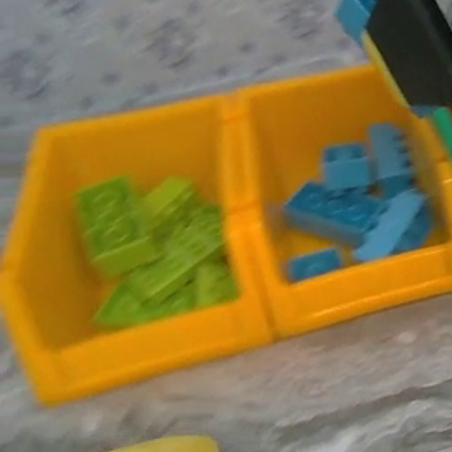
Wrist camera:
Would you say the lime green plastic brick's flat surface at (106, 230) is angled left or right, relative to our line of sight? left
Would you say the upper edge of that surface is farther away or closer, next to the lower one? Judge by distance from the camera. farther away
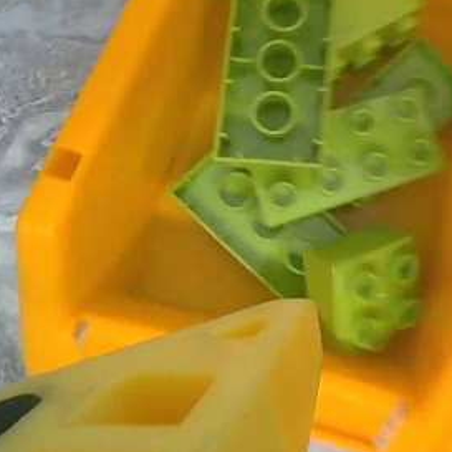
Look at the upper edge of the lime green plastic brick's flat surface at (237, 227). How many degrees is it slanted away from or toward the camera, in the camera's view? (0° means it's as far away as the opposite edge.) 1 degree toward
